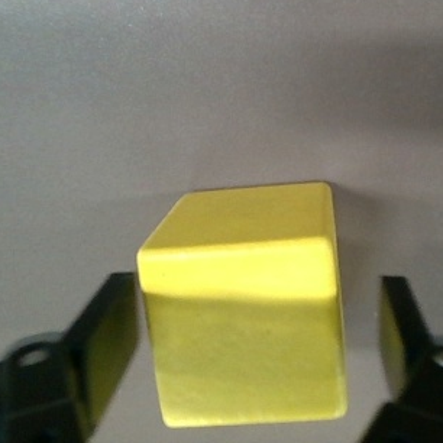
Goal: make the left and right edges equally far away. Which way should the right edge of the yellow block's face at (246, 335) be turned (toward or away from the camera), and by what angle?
turn it away from the camera by 8°

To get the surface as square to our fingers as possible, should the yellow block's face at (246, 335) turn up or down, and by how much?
turn it up by 1°

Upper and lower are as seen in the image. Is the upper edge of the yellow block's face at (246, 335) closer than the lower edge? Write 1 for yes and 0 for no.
1

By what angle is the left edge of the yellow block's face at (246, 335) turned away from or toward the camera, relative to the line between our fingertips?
away from the camera by 2°

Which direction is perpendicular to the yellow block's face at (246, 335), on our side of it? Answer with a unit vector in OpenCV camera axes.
(-0.16, 0.35, -0.92)

